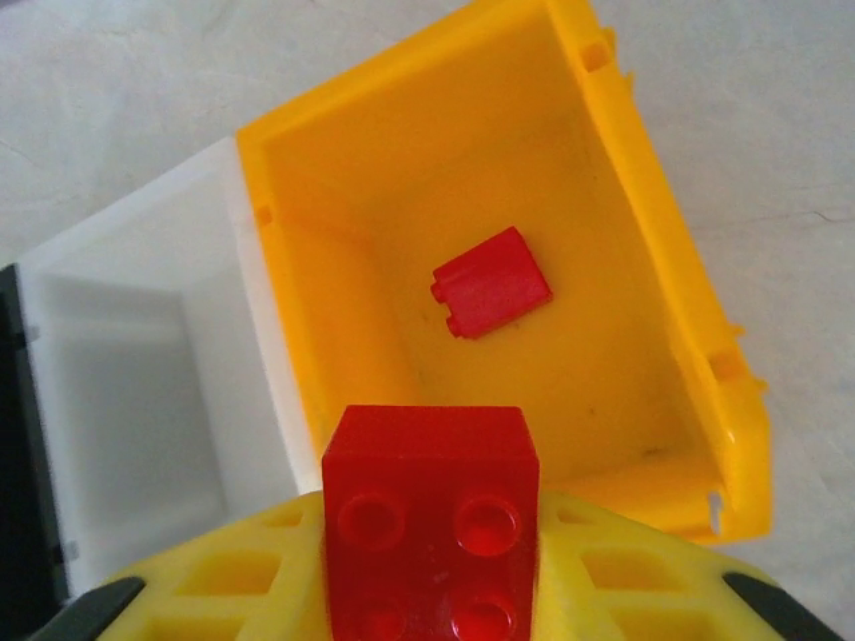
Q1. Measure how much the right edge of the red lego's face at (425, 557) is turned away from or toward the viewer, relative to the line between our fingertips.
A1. Toward the viewer by 2 deg

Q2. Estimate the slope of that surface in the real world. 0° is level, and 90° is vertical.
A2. 22 deg

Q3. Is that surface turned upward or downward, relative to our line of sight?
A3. Downward

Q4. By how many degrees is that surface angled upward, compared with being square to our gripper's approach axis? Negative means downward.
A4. 18

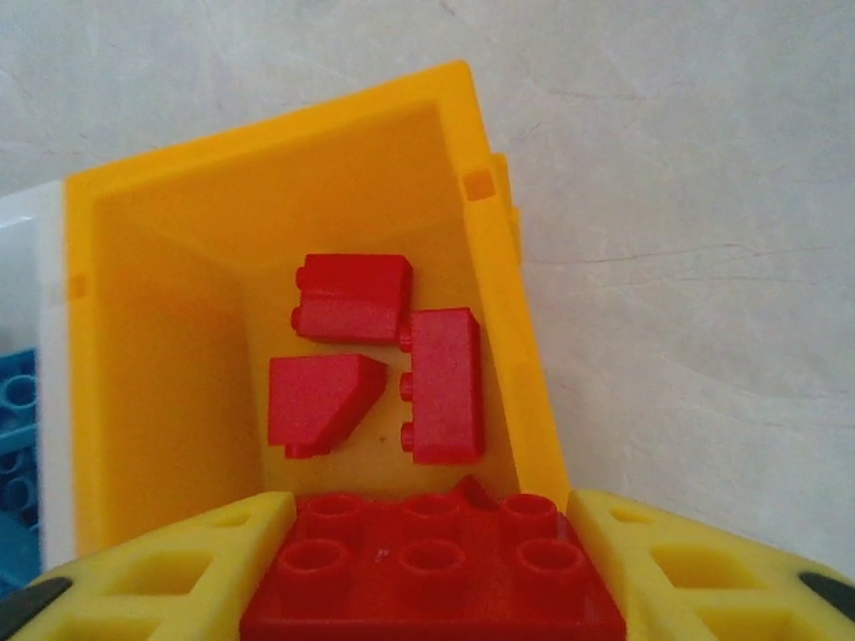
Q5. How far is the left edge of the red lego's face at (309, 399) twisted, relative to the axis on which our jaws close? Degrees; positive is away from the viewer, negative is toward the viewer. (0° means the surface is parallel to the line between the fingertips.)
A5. 7

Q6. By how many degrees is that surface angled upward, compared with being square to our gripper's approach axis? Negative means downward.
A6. 34

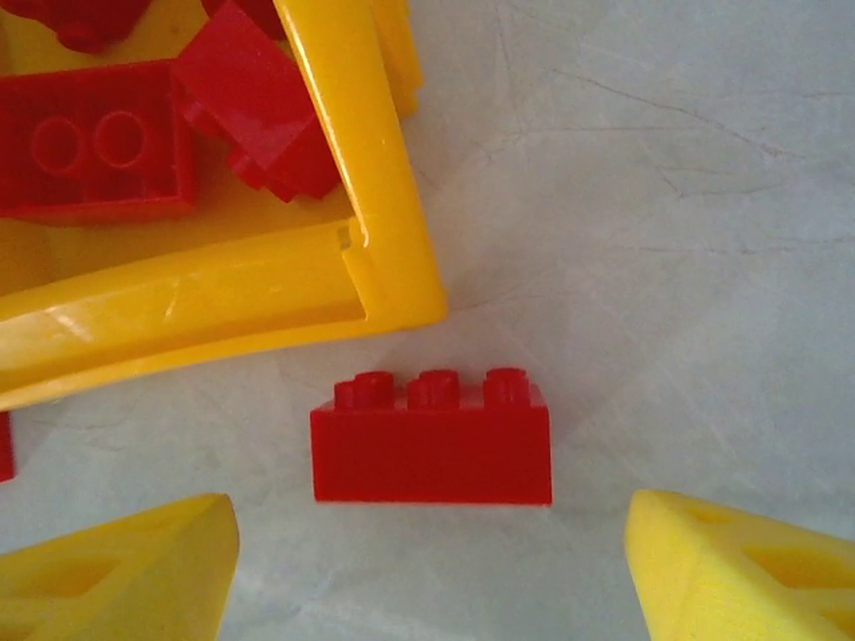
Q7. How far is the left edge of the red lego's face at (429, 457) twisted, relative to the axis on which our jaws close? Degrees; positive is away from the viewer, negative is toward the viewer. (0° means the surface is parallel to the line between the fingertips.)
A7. 8

